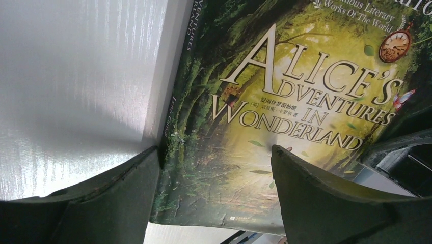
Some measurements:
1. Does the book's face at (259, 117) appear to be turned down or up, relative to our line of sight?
down
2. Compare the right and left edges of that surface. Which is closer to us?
left
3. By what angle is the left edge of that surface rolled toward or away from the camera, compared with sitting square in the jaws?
toward by 8 deg
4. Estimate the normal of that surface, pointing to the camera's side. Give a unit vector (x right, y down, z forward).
[0.13, 0.51, -0.85]
